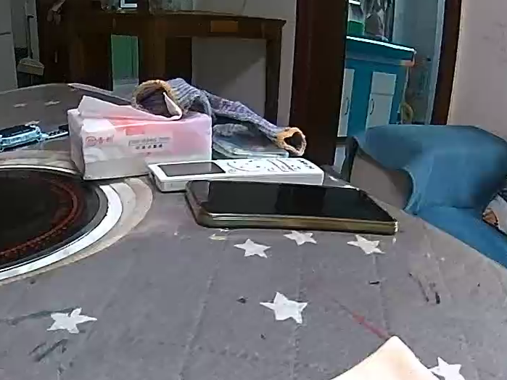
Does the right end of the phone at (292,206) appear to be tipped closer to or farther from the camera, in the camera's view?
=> farther from the camera
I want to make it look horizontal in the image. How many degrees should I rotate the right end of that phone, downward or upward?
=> turn it 2° upward
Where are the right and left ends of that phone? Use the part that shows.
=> (397,212) and (186,205)
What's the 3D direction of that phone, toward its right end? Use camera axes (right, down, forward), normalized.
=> x=0.95, y=0.00, z=0.31
